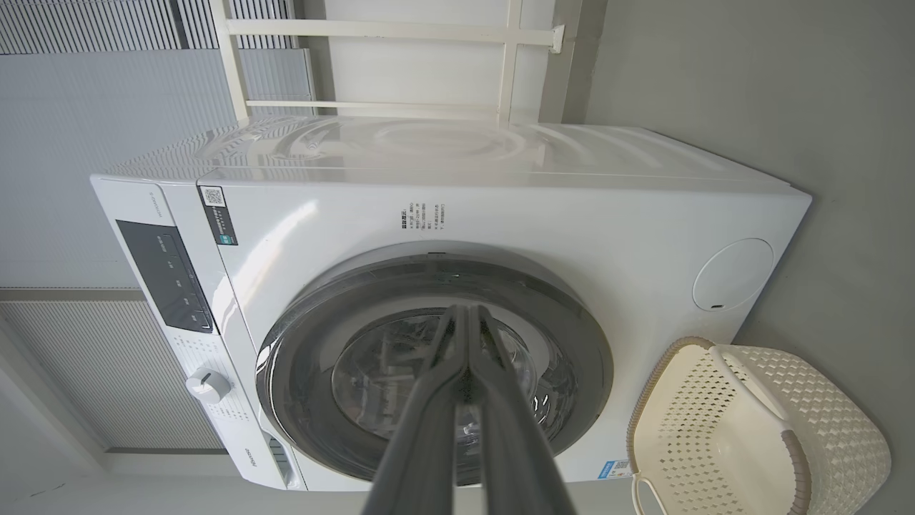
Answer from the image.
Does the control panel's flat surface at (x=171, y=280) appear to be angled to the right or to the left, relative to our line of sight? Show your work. Normal (right, down, forward): [-0.07, 0.51, -0.85]
Result: left
